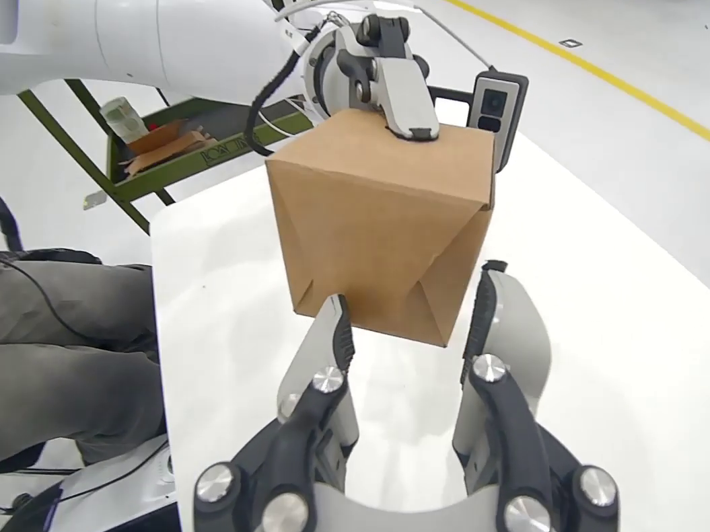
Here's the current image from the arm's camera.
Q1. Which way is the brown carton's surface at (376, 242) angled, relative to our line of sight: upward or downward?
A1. Down

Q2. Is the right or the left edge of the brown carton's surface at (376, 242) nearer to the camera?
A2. Right

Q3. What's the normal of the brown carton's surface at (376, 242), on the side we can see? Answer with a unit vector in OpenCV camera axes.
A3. (-0.32, 0.51, -0.80)

